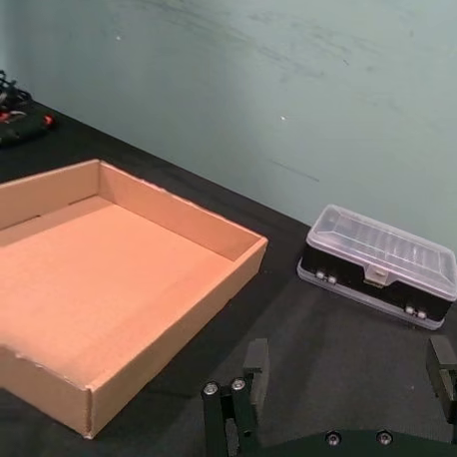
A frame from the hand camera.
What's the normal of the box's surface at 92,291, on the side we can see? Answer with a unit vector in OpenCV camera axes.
[0.19, -0.83, -0.52]
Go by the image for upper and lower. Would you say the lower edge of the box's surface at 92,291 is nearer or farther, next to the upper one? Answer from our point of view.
nearer
